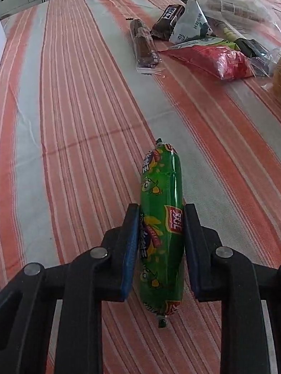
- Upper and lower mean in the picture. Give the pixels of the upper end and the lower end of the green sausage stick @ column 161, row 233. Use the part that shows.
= column 159, row 138 and column 163, row 327
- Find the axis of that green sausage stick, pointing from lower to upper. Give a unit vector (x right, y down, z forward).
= x=0.01, y=-0.94, z=0.35
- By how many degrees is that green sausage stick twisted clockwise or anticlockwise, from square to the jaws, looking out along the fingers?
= anticlockwise by 2°
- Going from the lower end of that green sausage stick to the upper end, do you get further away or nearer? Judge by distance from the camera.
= further away
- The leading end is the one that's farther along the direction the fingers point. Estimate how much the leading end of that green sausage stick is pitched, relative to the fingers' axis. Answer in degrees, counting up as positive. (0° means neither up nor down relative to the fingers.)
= 46
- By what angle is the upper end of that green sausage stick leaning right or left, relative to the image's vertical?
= left by 1°
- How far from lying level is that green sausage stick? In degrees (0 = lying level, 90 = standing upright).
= 4°
